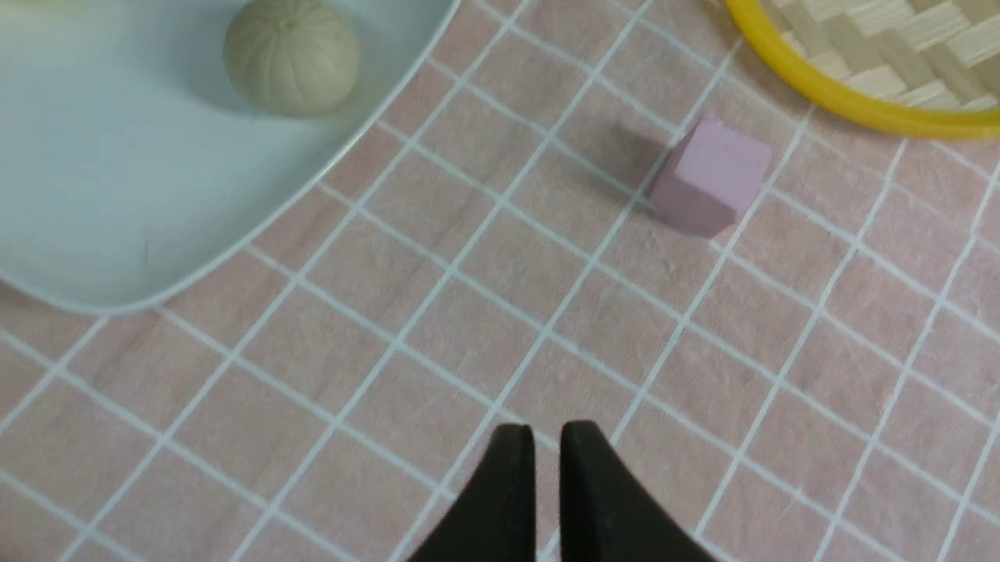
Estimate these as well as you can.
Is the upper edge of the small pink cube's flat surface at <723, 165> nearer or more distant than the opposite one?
more distant
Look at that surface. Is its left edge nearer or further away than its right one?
nearer
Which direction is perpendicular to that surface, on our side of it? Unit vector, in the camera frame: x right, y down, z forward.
x=0.12, y=-0.30, z=-0.95
